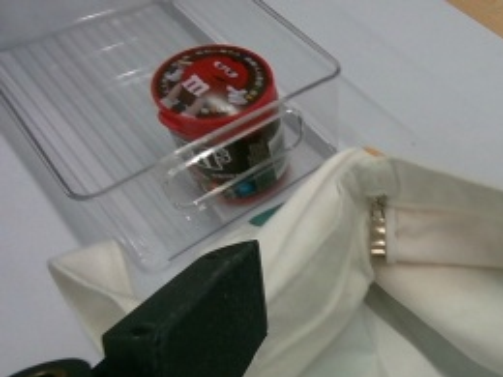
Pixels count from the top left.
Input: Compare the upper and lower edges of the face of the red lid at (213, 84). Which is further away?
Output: The upper edge.
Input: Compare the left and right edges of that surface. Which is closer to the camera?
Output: The right edge.
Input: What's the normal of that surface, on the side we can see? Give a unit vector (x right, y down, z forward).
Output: x=-0.20, y=-0.57, z=-0.80
